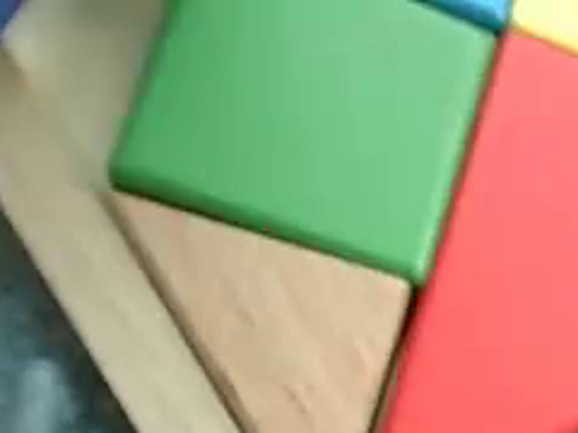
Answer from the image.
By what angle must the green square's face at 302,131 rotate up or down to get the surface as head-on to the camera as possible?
turn it 28 degrees down

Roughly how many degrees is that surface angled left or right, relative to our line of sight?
4 degrees left

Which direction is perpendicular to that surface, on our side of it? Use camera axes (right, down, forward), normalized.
x=-0.08, y=-0.41, z=-0.91

